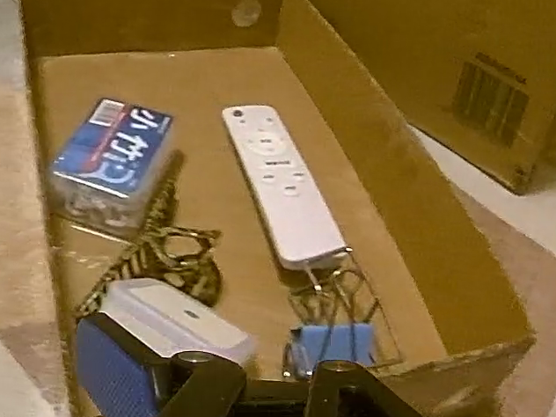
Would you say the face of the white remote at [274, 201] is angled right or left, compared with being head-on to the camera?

Right

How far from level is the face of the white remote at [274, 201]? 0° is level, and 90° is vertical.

6°

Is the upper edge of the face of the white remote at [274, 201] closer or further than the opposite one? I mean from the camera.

Further

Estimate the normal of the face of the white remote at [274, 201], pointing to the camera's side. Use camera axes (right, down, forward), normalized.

(0.14, -0.76, -0.64)

